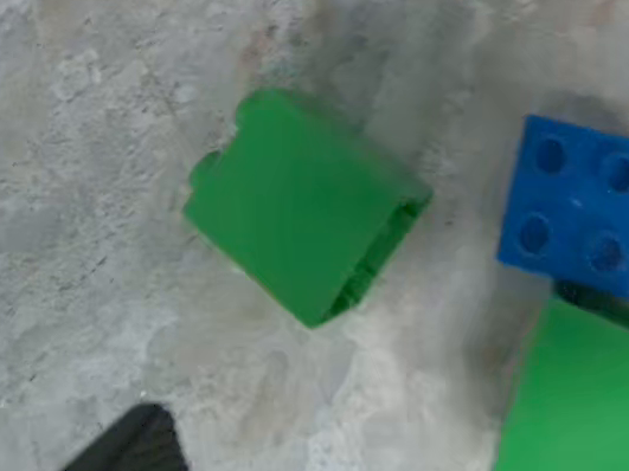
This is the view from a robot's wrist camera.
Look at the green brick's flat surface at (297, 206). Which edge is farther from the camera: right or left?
Left
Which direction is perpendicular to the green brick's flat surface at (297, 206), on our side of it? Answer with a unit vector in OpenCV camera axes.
x=-0.36, y=0.08, z=-0.93
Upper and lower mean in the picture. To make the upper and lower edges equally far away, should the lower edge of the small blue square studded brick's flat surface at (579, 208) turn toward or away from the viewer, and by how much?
Turn it toward the viewer by 5 deg
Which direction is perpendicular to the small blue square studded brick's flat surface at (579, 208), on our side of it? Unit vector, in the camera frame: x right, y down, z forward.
x=-0.41, y=0.10, z=-0.91
